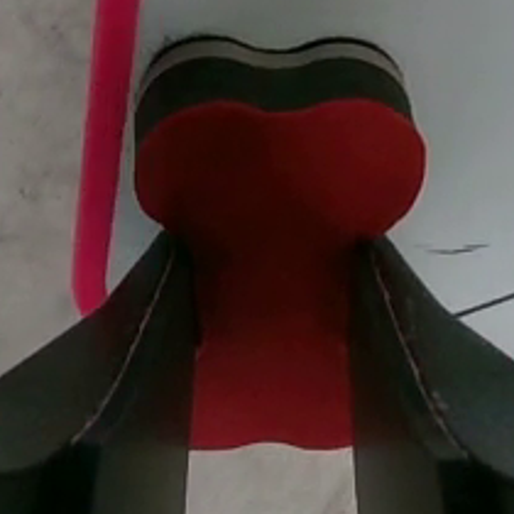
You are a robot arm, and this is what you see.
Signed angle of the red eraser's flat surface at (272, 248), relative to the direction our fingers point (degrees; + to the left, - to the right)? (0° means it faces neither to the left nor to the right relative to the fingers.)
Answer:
-4
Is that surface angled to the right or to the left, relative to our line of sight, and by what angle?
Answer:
to the right by 4°
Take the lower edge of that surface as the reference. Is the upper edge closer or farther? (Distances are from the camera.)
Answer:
closer
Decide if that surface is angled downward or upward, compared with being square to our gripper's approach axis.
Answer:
upward
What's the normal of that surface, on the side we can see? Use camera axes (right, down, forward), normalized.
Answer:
x=0.05, y=0.57, z=-0.82
